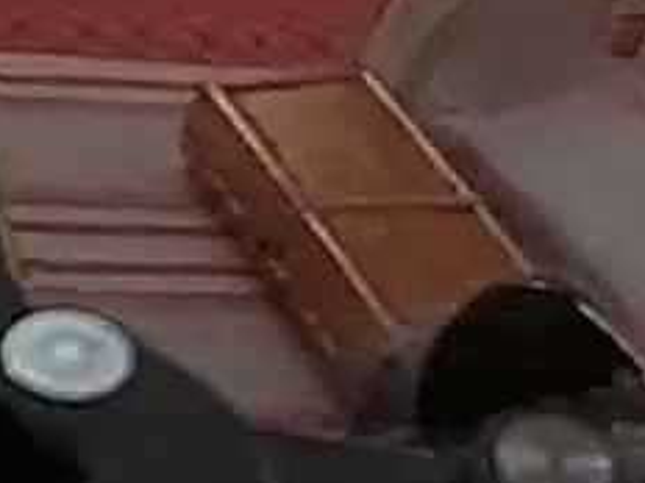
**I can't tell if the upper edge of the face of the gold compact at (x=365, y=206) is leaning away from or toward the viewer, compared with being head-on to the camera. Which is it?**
away

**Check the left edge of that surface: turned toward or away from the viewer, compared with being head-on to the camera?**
toward

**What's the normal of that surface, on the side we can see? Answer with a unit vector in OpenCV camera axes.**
[0.34, -0.75, -0.56]

